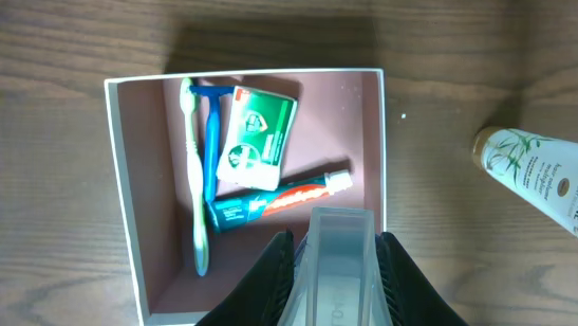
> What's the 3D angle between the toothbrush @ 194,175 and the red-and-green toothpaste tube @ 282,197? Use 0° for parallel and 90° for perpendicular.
74°
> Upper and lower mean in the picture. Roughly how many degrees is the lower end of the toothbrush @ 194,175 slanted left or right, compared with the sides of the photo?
6° right
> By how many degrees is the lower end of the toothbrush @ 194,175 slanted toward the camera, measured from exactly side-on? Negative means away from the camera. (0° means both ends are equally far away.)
-18
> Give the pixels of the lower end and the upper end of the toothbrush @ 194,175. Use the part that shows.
204,275 and 185,78
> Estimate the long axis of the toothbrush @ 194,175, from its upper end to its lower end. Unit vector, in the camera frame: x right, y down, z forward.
x=0.04, y=0.96, z=0.27
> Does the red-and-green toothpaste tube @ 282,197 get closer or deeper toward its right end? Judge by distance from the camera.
closer
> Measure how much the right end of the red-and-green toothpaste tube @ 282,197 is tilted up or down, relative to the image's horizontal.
17° up
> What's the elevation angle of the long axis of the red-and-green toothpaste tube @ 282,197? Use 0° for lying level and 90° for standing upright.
1°
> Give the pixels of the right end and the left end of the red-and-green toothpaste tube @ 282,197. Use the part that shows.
350,177 and 210,220
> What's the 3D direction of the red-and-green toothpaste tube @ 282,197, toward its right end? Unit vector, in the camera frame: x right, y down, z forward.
x=0.95, y=-0.29, z=-0.15
